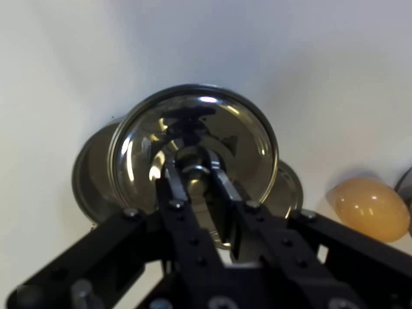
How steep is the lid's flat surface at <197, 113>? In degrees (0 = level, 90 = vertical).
10°
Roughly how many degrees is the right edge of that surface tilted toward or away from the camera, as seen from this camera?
7° away from the camera
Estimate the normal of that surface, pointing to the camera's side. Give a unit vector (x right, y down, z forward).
(0.15, 0.20, -0.97)
